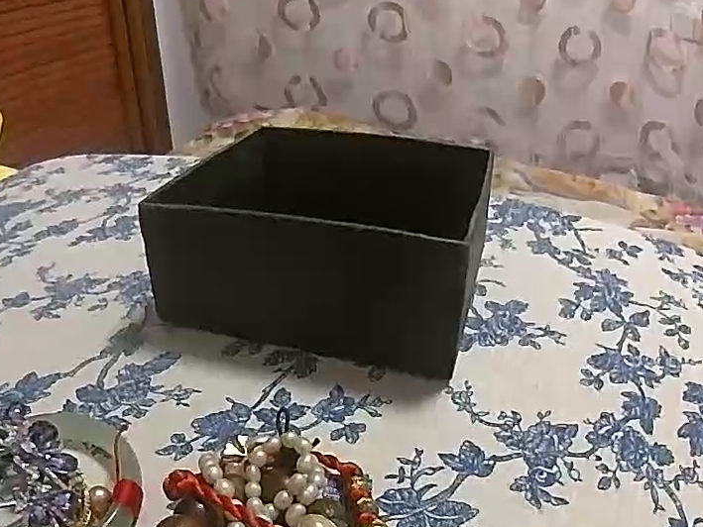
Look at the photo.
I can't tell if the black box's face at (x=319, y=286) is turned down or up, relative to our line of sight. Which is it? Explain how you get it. Normal (right, down, forward): (-0.28, 0.45, -0.85)
Result: Down
